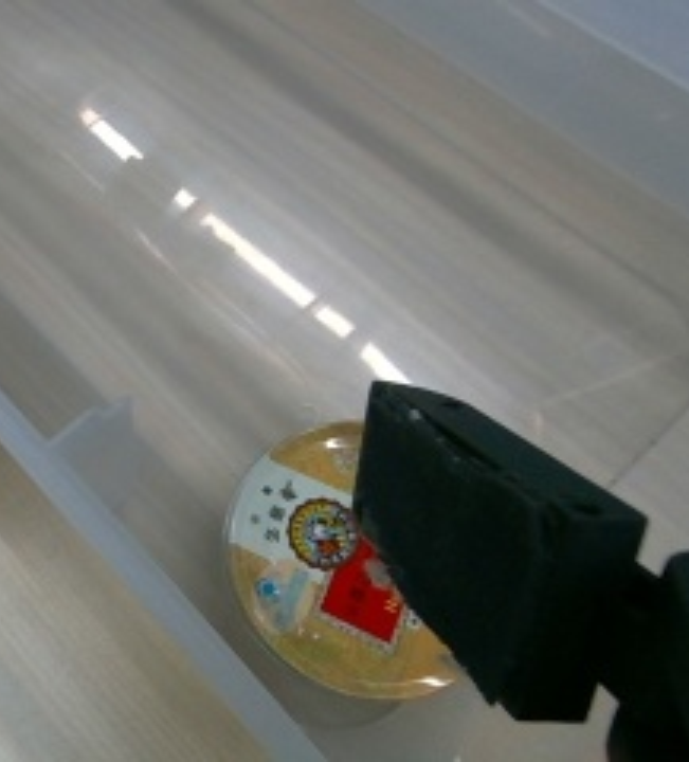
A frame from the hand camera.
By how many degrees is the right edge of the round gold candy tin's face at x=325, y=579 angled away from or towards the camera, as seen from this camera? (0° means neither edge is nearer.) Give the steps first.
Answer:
Normal (right, down, forward): (0.23, -0.34, -0.91)
Result: away from the camera by 12 deg
